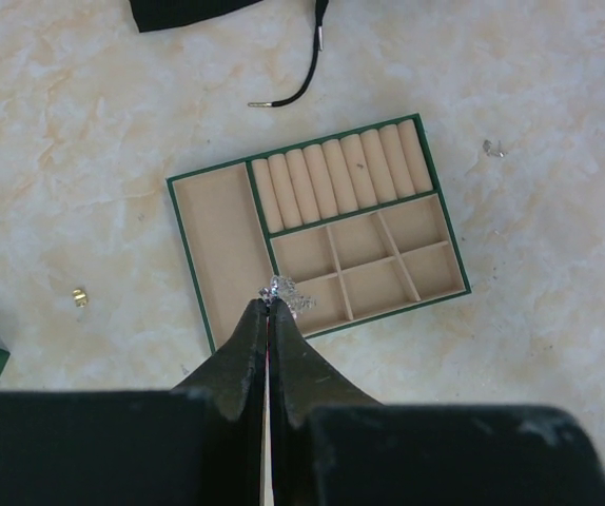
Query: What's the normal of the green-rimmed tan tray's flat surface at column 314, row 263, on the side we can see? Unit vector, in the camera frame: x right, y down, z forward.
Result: x=0.08, y=-0.08, z=-0.99
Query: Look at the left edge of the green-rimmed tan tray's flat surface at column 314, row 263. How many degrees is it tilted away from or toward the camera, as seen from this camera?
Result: toward the camera by 6 deg
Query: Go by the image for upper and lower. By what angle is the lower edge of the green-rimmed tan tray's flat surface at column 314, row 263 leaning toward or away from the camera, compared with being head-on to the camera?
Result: toward the camera by 3 deg
